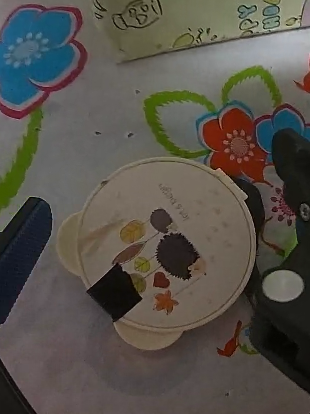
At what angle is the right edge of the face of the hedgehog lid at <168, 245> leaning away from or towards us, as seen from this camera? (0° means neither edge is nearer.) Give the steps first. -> Normal (right, down, forward): x=-0.12, y=-0.15, z=-0.98
Result: towards us by 5 degrees
